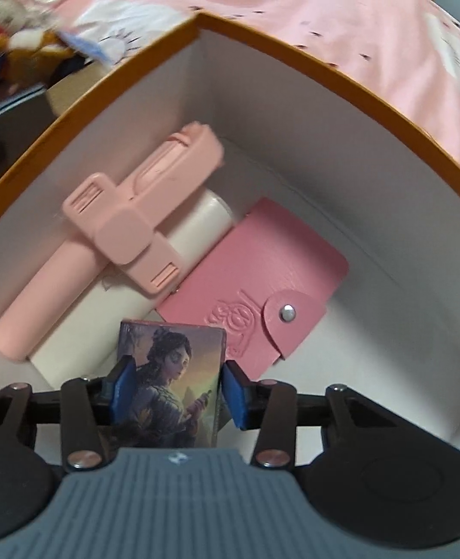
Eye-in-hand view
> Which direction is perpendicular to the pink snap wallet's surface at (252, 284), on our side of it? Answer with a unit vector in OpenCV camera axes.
[-0.01, -0.15, -0.99]
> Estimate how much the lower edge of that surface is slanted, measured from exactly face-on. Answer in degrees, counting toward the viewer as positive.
7
